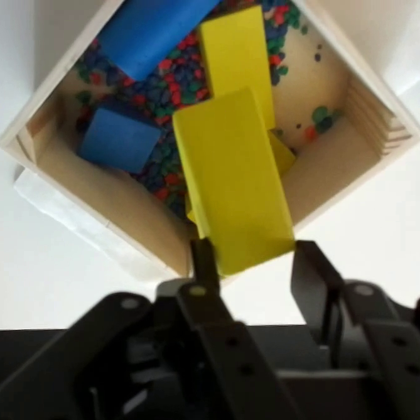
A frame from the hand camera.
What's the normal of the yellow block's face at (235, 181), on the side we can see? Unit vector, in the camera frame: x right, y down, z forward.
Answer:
[0.03, -0.06, -1.00]
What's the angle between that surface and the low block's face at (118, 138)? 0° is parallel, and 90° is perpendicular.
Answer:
46°
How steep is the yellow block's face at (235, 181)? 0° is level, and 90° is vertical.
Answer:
35°
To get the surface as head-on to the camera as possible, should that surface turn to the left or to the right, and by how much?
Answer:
turn it left by 5°
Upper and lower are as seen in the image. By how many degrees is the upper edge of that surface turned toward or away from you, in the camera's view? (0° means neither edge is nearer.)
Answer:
away by 7°
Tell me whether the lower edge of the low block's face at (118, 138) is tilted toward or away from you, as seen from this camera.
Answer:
away
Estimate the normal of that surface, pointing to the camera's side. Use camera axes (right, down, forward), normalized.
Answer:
[0.20, 0.66, -0.73]
